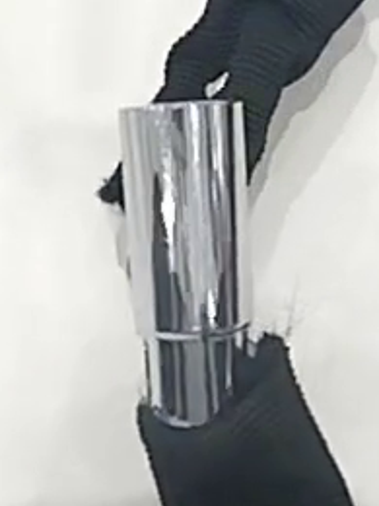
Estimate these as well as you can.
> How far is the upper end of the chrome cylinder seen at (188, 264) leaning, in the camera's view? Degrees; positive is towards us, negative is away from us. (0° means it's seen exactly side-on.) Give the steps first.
Ends: upper (178, 99); lower (197, 425)
Axis, lower to upper (right, down, forward): (-0.06, -0.99, 0.10)
Result: -6
